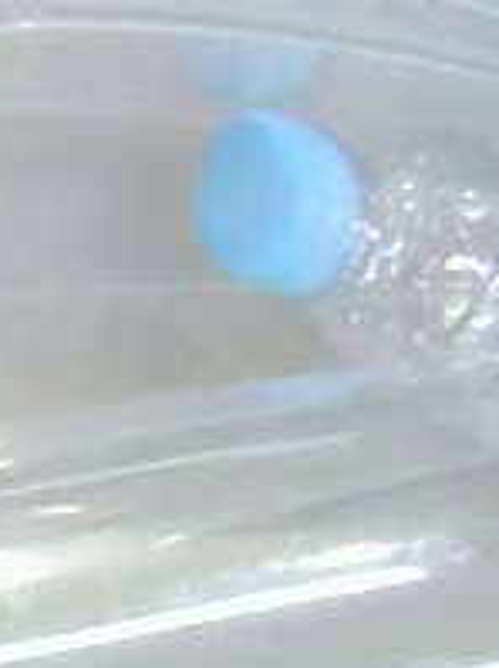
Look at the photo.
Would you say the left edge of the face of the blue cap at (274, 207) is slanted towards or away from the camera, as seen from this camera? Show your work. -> Normal (right, down, forward): [0.53, 0.04, -0.85]
Result: towards
